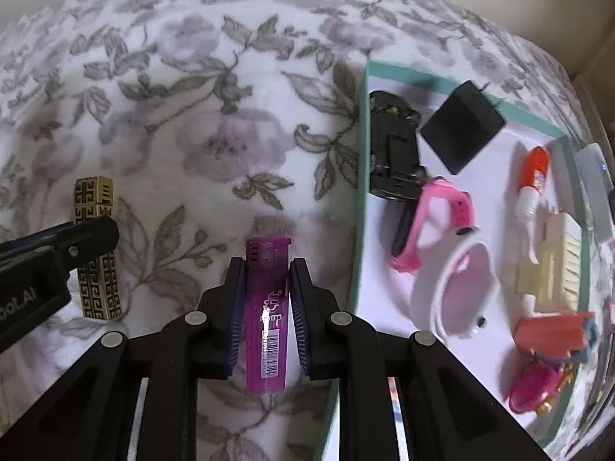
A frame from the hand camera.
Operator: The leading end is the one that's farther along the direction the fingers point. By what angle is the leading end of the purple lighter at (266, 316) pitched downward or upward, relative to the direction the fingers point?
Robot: upward by 70°
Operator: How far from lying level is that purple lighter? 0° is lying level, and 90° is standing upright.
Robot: 15°
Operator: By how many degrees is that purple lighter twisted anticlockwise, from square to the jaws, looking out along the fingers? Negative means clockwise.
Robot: 0
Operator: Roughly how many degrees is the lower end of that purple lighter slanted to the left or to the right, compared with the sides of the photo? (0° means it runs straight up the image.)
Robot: 0°
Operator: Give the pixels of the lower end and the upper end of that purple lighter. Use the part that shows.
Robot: (266, 393) and (266, 237)
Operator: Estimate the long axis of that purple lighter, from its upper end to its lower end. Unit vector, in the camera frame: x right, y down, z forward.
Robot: x=0.00, y=1.00, z=0.05
